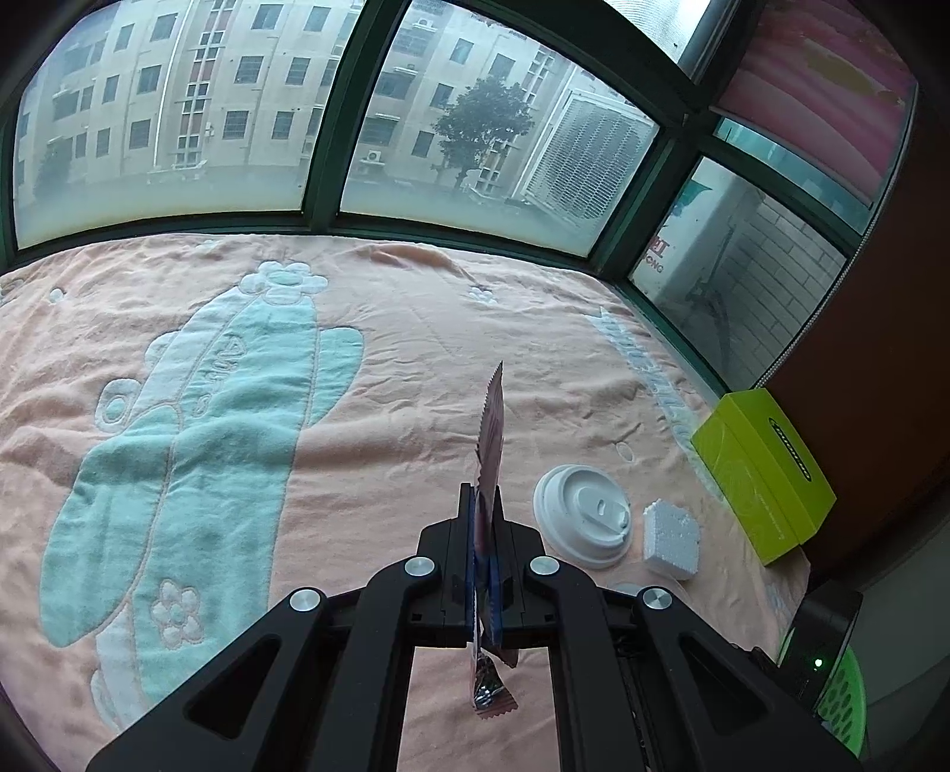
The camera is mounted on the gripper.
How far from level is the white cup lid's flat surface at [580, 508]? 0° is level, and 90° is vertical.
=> 5 deg
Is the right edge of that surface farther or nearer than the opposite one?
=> farther
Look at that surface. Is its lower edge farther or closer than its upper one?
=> closer
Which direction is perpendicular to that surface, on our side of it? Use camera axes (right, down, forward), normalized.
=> [0.28, -0.74, -0.61]
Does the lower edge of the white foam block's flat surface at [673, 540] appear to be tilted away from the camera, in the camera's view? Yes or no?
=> no
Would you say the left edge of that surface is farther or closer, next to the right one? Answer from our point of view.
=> closer
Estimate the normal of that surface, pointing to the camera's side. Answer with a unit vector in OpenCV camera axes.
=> [0.32, -0.67, -0.67]
